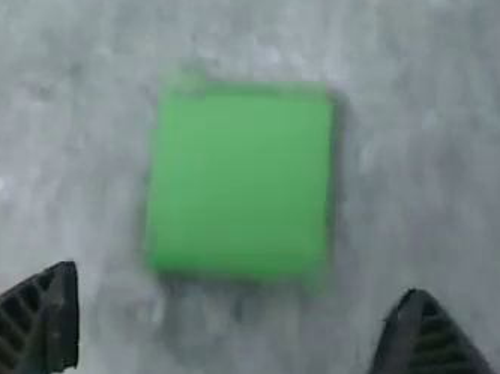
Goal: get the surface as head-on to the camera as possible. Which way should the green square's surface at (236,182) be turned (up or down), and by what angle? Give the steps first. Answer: Normal (right, down, forward): x=0.05, y=-0.14, z=-0.99
Result: Turn it 8° down.
